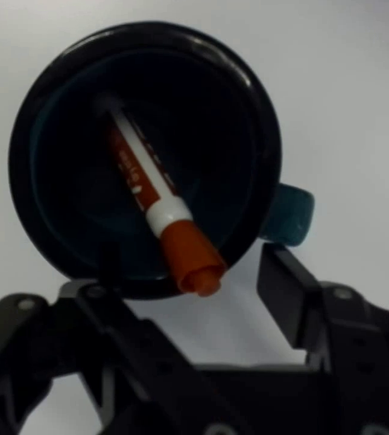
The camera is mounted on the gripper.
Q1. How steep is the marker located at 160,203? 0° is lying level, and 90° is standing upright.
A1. 47 deg

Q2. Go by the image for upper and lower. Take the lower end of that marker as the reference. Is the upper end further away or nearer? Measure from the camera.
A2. Further away

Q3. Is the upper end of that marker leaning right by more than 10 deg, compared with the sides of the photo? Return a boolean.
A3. False

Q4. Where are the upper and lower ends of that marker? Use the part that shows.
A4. 107,113 and 212,294

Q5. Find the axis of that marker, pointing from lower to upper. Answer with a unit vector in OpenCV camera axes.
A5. [-0.44, -0.70, 0.56]

